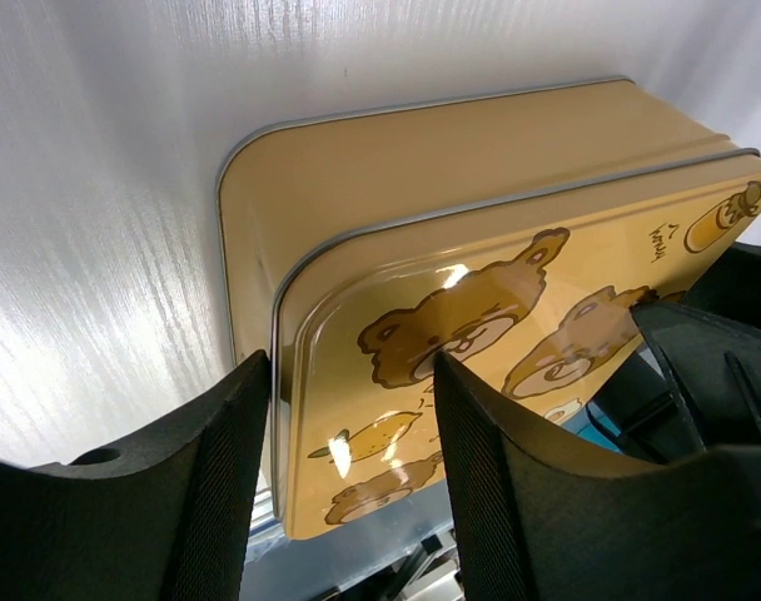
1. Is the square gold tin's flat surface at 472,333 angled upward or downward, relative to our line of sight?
downward
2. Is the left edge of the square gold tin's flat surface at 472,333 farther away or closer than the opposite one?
closer
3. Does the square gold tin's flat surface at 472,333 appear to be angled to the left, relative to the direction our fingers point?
no
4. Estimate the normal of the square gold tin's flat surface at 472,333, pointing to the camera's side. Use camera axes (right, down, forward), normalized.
[0.44, 0.69, -0.57]
